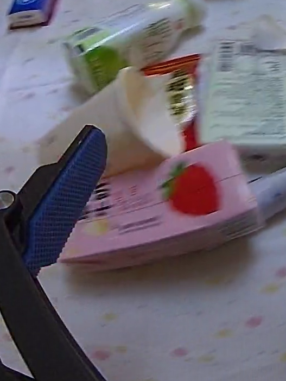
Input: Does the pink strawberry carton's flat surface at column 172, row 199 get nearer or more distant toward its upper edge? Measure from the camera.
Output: More distant.
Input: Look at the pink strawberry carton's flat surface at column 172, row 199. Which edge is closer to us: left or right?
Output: The right edge.
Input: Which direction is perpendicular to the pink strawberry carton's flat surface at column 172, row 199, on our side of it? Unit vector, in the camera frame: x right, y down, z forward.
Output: [-0.43, -0.29, -0.85]
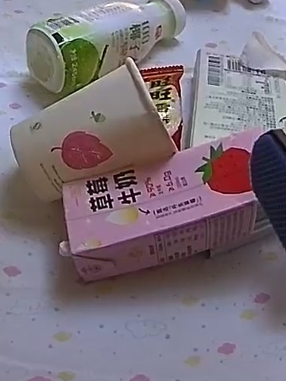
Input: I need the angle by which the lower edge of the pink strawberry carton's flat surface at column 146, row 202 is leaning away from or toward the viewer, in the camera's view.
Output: 35 degrees toward the viewer.
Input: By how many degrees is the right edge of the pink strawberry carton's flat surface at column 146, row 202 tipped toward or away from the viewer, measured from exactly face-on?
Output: 5 degrees toward the viewer.
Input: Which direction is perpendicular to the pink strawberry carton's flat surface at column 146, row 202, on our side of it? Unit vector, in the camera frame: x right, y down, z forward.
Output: [-0.08, -0.59, -0.80]
